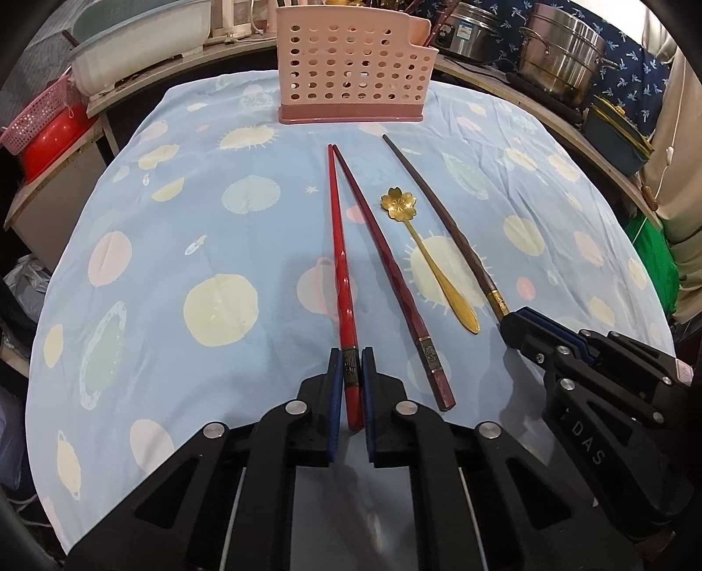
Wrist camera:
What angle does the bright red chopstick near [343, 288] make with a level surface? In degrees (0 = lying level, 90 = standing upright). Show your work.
Ends: lower [358, 431]; upper [330, 145]
Axis, upper to lower (right, down, forward): x=0.10, y=0.83, z=-0.55
Up: x=0.10, y=-0.53, z=-0.84
Result: 2 degrees
